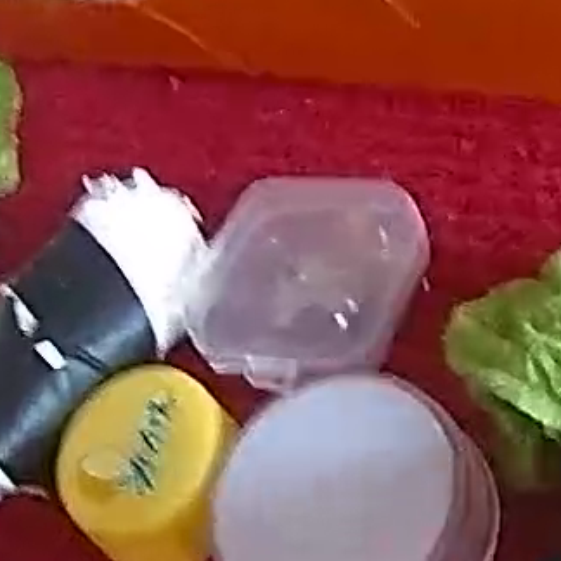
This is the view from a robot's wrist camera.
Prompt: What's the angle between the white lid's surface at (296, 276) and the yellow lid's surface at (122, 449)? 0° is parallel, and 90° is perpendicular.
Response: 7°

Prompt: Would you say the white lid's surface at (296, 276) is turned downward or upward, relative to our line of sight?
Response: up

